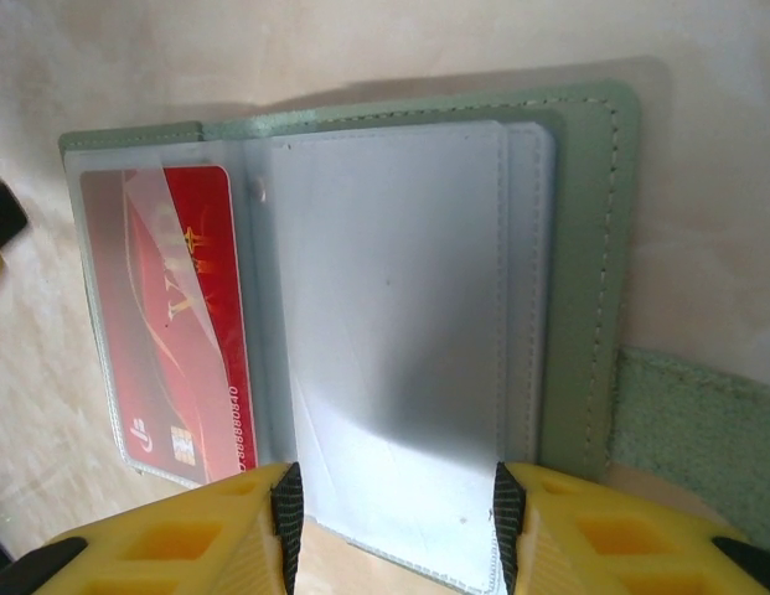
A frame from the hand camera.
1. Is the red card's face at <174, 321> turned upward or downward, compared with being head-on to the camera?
Downward.
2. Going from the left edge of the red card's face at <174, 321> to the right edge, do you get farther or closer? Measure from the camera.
Closer.
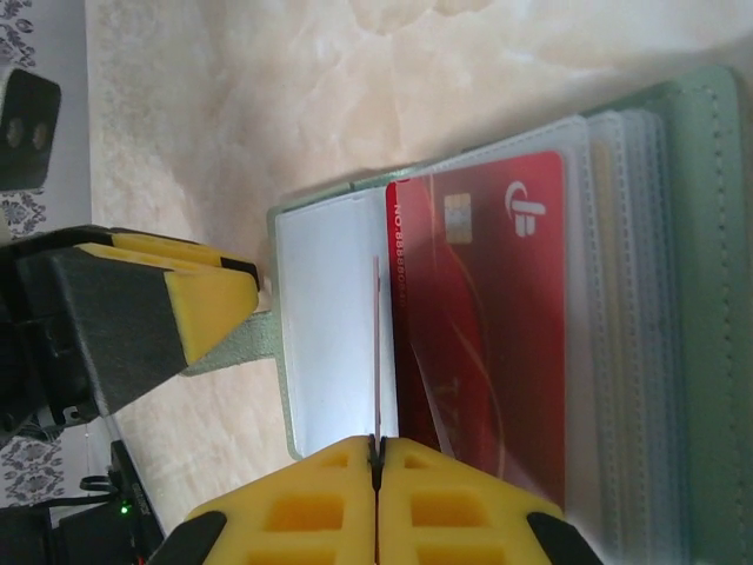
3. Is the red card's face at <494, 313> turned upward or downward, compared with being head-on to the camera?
Downward.
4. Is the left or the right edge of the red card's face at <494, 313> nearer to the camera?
The right edge.
